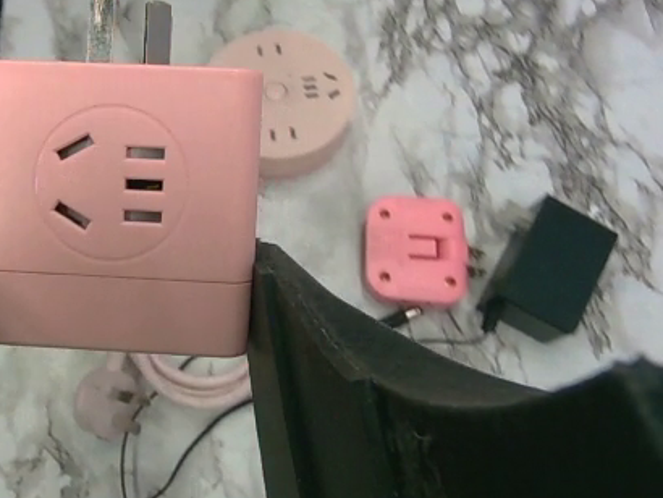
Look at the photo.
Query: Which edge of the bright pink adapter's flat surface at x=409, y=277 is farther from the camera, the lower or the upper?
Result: The upper edge
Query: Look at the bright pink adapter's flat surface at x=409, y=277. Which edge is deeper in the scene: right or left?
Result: The right edge
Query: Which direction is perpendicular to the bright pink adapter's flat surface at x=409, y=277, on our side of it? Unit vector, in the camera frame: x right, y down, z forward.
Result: [0.07, -0.34, -0.94]
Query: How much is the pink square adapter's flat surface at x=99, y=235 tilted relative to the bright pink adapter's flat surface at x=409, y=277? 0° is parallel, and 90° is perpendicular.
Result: 31°
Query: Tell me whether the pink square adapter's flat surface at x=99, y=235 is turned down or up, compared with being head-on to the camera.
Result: Down
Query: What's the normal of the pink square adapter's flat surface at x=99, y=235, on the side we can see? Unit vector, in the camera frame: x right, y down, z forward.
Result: [0.25, 0.17, -0.95]
